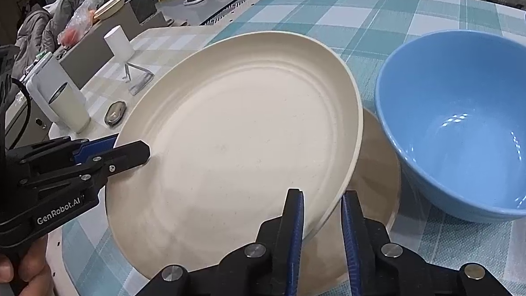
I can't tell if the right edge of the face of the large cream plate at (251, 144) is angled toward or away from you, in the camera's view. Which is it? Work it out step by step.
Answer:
Normal (right, down, forward): x=-0.36, y=-0.36, z=-0.86
Result: toward me
